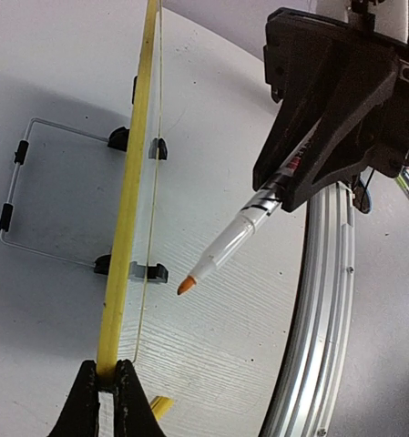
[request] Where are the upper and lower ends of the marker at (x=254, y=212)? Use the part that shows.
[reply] (x=321, y=122) and (x=179, y=296)
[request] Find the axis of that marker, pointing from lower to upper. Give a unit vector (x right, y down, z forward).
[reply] [0.63, -0.66, 0.41]
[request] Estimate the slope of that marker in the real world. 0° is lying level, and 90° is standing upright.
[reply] 14 degrees
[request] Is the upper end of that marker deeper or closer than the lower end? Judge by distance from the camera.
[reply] deeper
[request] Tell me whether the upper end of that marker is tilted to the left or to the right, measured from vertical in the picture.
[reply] to the right
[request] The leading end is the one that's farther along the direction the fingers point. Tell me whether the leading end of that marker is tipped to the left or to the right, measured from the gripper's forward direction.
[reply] to the right
